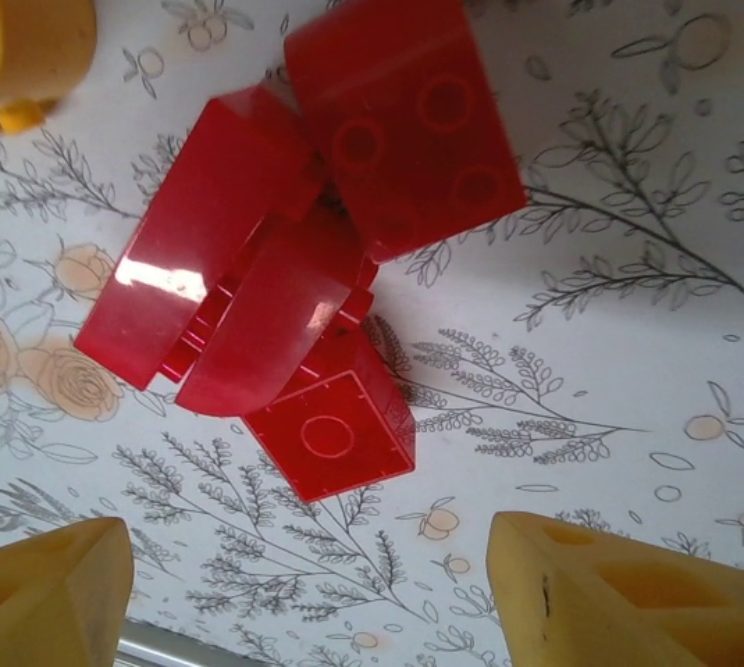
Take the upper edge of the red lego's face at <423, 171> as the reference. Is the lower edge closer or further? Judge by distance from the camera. Further
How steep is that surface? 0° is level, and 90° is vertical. 7°
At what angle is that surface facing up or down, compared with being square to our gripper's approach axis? 0°
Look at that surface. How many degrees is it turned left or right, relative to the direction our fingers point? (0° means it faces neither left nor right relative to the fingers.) 5° left
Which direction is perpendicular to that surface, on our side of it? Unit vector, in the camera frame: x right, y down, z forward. [0.03, 0.43, -0.90]
